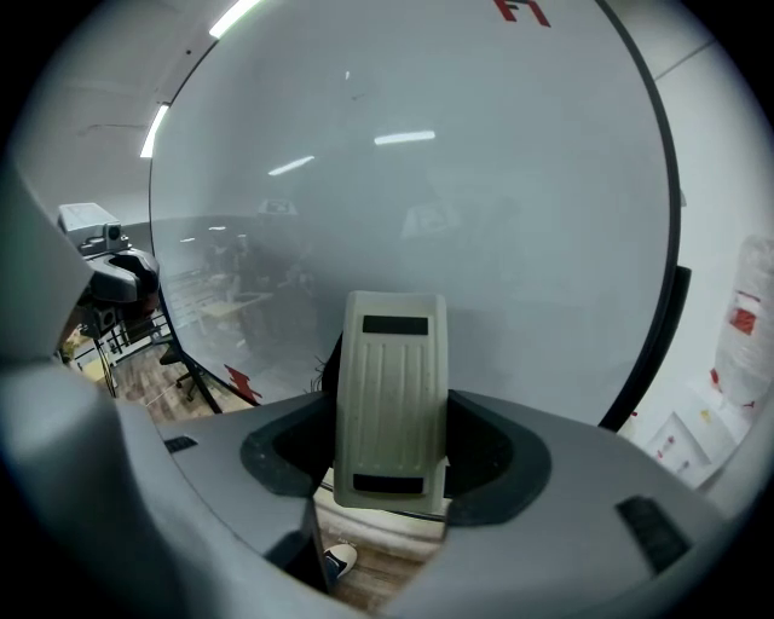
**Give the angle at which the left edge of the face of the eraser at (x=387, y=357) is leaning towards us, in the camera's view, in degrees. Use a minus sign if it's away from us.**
-2

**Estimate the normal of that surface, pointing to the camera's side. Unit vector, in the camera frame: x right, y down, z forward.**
(-0.03, -0.30, -0.95)

